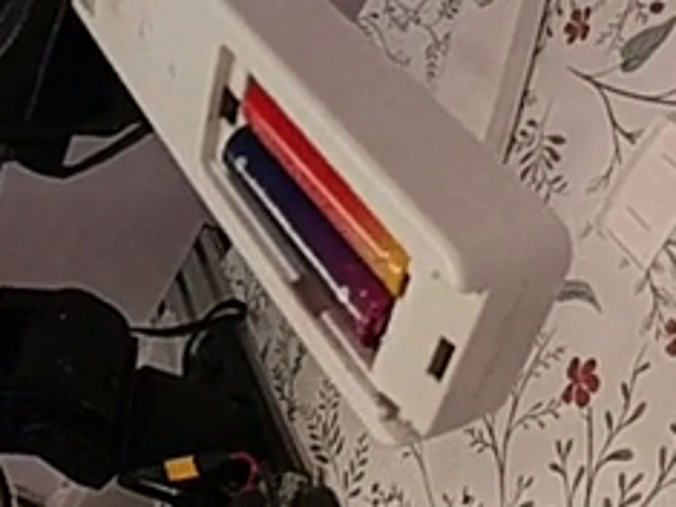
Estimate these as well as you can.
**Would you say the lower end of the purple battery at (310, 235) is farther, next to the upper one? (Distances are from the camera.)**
No.

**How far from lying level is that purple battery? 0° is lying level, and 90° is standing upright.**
22°.

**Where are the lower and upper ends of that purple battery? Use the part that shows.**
(393, 333) and (228, 137)

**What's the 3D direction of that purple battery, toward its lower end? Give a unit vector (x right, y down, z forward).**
x=0.53, y=0.62, z=-0.58

